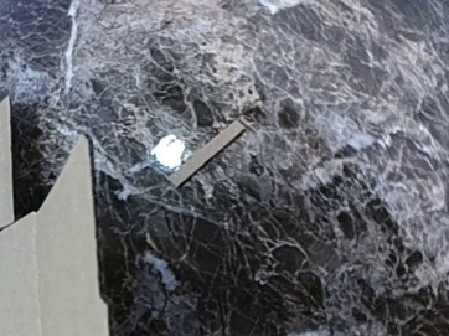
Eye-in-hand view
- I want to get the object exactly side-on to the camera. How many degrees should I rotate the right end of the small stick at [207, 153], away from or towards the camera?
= Turn it towards the camera by 1 degree
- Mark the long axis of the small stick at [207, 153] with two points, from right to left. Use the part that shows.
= [241, 123] and [173, 183]
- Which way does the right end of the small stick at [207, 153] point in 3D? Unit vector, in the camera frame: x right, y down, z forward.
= [0.76, -0.66, 0.02]
